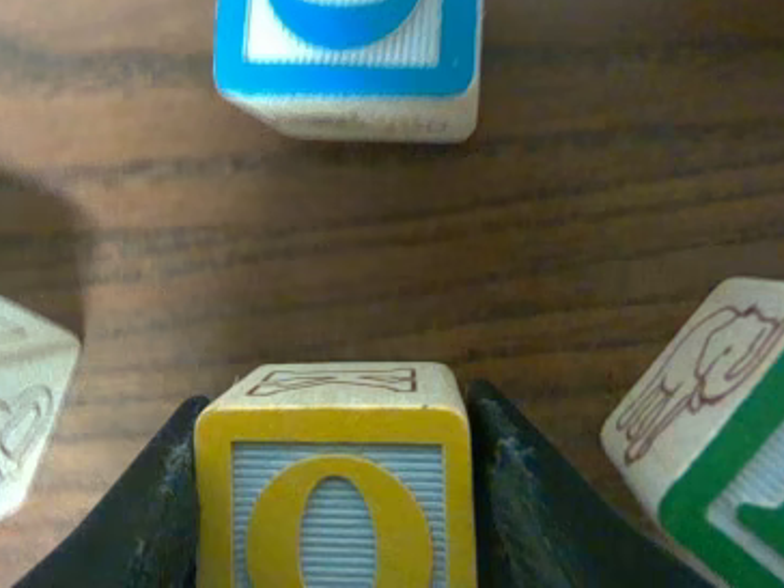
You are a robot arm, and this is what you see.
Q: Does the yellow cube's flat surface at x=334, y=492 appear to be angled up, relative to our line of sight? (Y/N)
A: N
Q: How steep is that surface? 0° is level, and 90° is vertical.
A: 8°
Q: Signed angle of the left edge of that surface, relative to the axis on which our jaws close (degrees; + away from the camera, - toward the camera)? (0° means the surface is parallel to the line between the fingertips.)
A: 5
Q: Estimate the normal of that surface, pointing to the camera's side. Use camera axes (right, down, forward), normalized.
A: (0.00, 0.12, -0.99)
